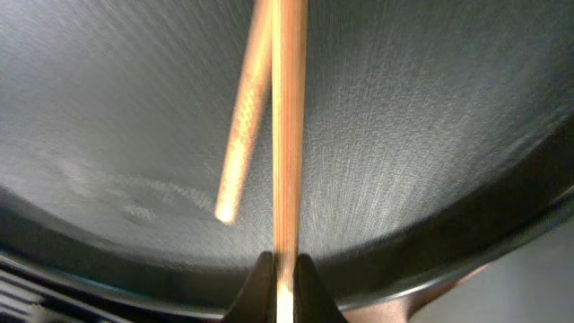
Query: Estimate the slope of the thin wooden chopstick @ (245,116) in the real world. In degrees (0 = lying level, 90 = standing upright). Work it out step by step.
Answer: Ends: upper (269,0); lower (223,223)
Axis, lower to upper (right, down, forward): (0.26, -0.79, -0.55)
Up: (-0.12, 0.53, -0.84)
Result: 1 degree.
